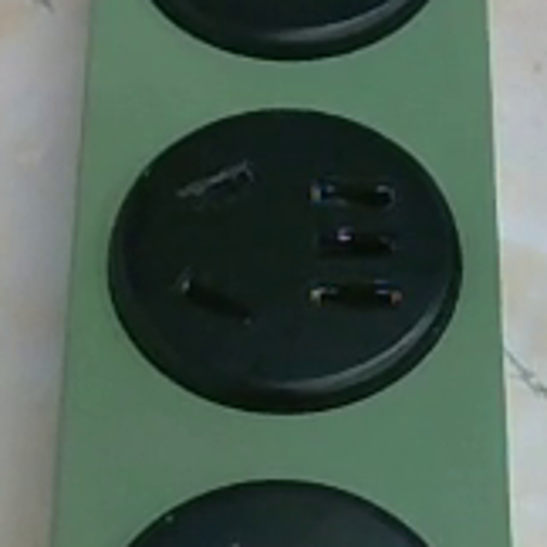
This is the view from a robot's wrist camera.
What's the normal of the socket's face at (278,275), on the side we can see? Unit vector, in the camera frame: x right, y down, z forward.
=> [0.01, -0.58, -0.81]
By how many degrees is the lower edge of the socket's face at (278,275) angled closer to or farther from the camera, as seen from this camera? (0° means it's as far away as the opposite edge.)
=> Closer to the camera by 36 degrees
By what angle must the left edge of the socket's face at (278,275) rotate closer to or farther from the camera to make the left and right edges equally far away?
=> Turn it farther from the camera by 1 degree
